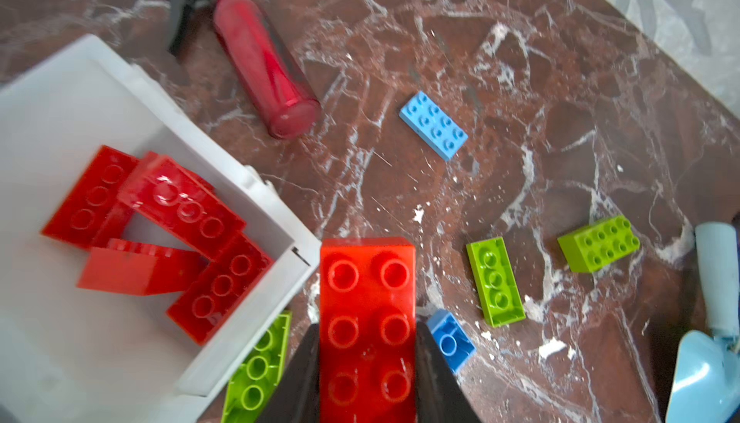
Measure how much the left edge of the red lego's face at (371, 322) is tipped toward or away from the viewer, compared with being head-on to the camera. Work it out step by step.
Normal (right, down, forward): x=0.07, y=0.00, z=-1.00
Result: Toward by 5 degrees
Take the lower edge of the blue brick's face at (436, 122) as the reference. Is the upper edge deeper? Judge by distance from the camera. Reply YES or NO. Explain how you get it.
Normal (right, down, forward): x=0.14, y=-0.16, z=-0.98
Result: YES
